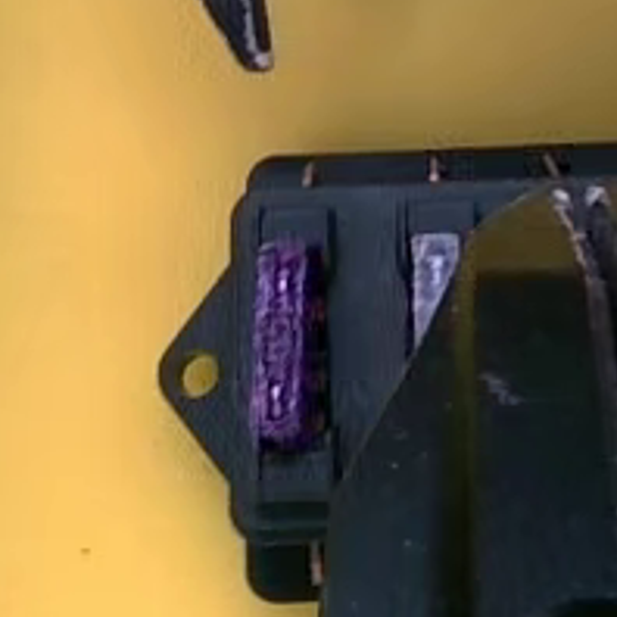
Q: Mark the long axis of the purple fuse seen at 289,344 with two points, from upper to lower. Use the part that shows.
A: 290,241 and 288,450
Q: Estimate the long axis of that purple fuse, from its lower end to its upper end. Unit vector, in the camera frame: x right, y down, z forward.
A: (0.00, -0.99, 0.15)
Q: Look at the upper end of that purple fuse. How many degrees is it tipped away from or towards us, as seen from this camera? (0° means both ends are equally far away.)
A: away by 7 deg
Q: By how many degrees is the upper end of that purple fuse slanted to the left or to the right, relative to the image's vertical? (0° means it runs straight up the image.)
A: right by 1 deg
